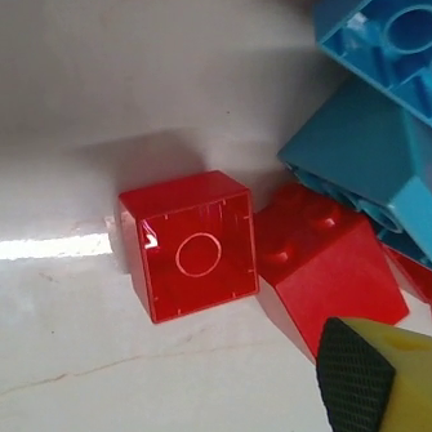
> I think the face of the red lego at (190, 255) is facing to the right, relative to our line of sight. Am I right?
yes
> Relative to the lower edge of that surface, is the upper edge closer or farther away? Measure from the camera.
closer
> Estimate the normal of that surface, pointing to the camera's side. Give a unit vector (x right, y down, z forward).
x=0.44, y=0.31, z=-0.84
